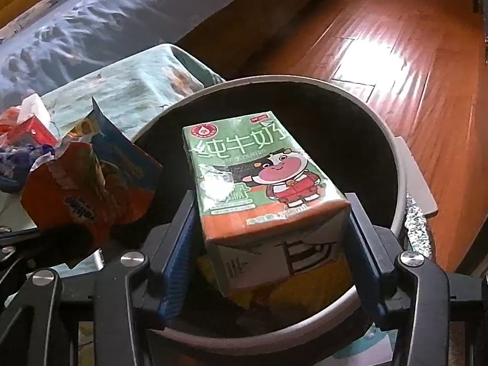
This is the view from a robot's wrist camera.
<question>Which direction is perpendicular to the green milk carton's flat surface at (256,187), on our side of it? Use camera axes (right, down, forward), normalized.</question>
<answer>x=-0.17, y=-0.76, z=-0.63</answer>
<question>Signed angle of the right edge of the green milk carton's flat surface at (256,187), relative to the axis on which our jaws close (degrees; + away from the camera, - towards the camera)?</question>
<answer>-7</answer>
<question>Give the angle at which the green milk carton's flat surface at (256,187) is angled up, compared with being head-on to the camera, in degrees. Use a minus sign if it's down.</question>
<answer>49</answer>
